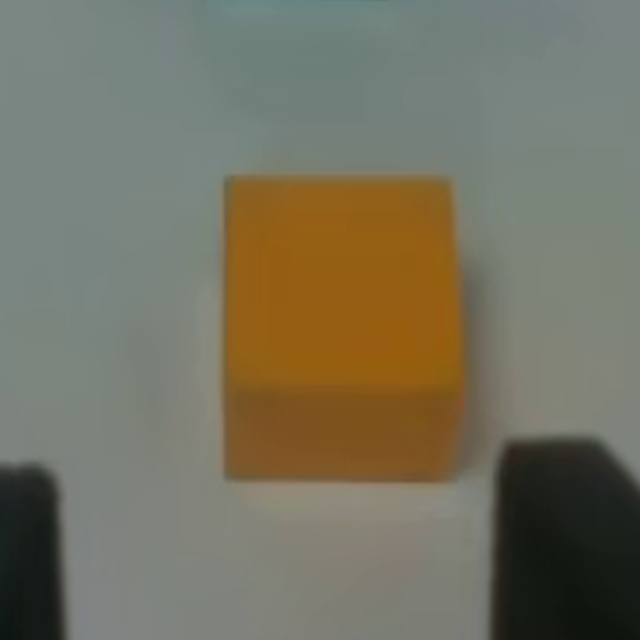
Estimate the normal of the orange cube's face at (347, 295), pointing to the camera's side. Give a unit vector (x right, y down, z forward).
[0.06, -0.47, -0.88]
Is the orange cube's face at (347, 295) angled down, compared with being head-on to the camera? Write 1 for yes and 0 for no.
0
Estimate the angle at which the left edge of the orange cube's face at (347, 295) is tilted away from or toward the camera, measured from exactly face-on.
4 degrees toward the camera
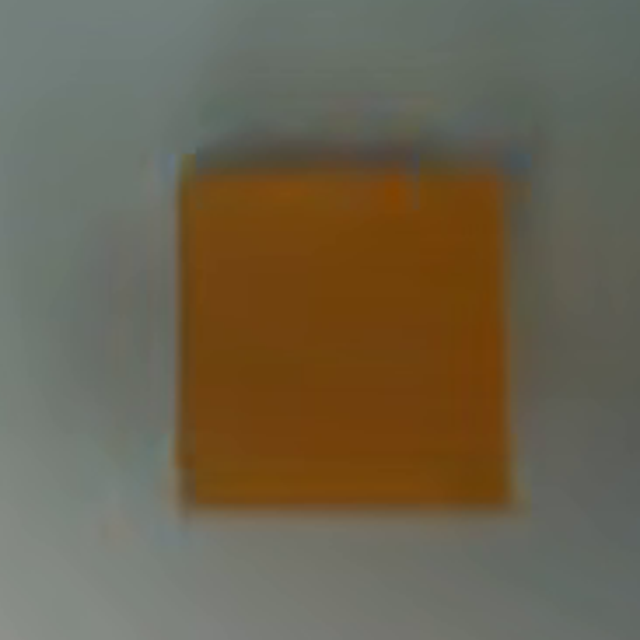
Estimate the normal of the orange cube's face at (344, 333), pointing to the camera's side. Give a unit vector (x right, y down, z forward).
[0.09, -0.08, -0.99]
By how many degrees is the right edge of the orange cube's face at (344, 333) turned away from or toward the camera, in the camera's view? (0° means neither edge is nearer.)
6 degrees away from the camera
